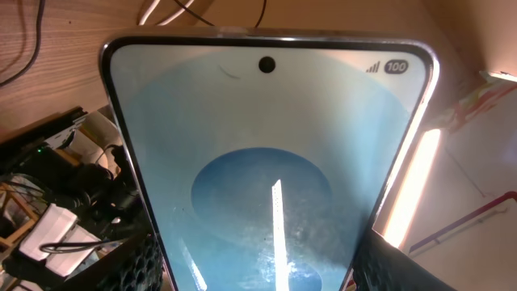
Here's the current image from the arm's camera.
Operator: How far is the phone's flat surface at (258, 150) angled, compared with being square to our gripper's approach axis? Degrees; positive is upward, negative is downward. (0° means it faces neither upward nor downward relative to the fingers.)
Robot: -6
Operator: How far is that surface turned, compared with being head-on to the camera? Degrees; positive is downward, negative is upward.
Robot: 33
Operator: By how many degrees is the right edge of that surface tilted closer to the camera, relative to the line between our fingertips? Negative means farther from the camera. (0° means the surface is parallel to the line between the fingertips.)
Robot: 1
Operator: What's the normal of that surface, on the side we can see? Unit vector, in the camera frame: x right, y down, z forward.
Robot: [-0.02, 0.52, -0.85]
